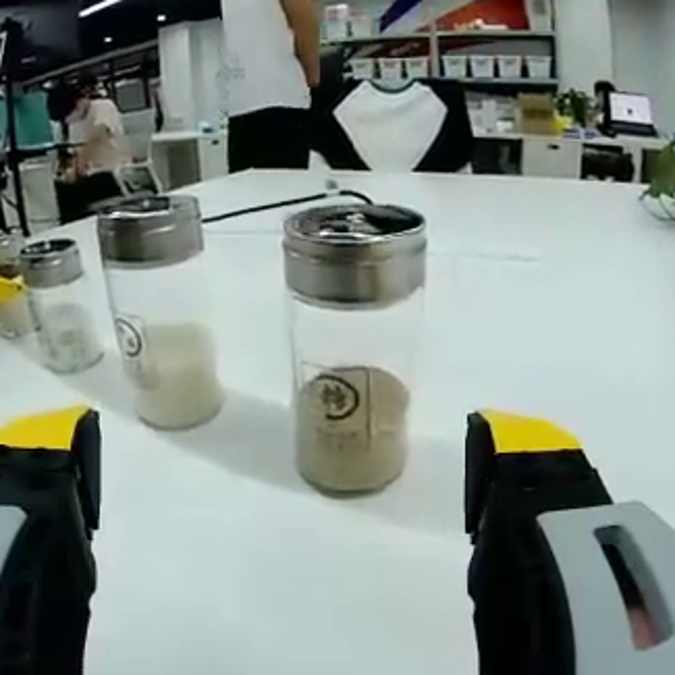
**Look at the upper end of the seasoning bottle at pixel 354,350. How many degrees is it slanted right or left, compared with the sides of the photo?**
2 deg right

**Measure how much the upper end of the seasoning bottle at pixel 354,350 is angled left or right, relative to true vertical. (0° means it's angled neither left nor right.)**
1 deg right

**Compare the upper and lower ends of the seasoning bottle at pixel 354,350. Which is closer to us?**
the upper end

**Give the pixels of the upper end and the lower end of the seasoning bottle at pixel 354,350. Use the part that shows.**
355,206 and 346,493

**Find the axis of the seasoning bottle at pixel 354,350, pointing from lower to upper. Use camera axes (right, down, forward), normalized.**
(0.00, -0.89, -0.47)

